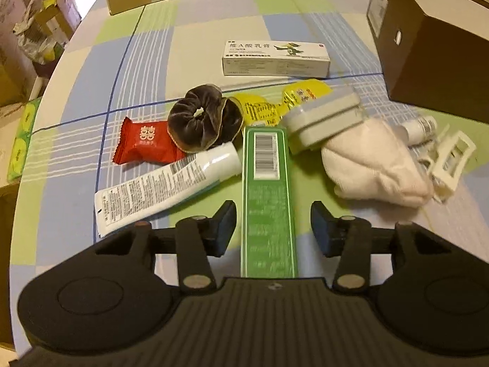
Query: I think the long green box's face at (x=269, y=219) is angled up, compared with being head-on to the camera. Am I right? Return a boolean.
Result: True
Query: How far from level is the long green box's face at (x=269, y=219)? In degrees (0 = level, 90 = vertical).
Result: 7°
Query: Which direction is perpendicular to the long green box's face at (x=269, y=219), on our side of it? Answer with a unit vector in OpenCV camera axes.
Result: [-0.10, -0.54, -0.84]
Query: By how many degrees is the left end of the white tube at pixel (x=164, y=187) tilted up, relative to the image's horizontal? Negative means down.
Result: -24
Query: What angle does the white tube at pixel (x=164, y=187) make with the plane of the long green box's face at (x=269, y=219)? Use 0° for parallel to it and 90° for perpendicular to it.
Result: 11°
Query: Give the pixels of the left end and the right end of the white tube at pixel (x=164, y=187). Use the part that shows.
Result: (x=92, y=220) and (x=238, y=154)
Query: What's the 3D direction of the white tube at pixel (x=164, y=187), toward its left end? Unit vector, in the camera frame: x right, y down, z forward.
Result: [-0.91, 0.41, 0.07]
